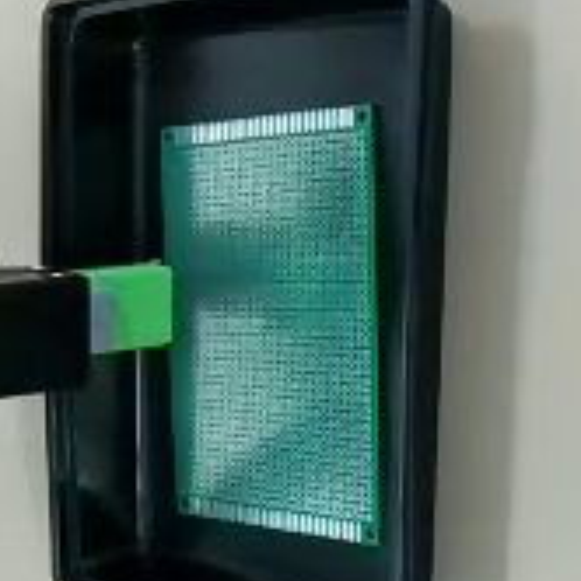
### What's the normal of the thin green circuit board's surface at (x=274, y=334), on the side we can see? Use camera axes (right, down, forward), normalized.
[-0.66, 0.05, -0.75]

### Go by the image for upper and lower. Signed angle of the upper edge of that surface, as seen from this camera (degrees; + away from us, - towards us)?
-6

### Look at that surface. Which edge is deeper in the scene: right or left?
Left.

